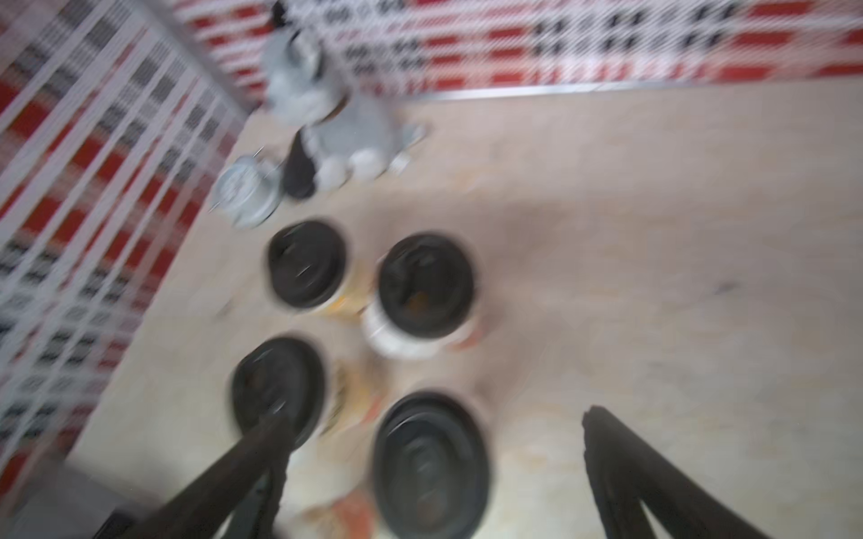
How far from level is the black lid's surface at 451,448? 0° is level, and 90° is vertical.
1°
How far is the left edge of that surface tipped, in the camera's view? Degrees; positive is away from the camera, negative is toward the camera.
11
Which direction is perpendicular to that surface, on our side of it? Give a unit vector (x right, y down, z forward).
x=-0.24, y=-0.41, z=-0.88
